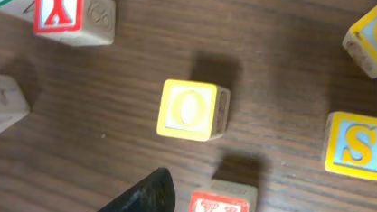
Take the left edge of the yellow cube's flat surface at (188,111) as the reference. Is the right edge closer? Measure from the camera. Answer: Yes.
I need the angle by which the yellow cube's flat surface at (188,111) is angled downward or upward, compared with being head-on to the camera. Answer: 1° up.
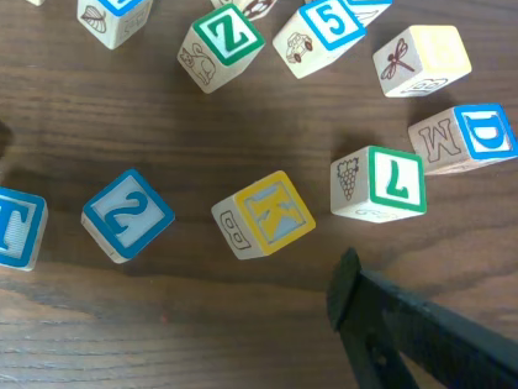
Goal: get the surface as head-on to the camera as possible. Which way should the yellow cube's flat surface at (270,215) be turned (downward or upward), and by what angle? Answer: Turn it 11° down.
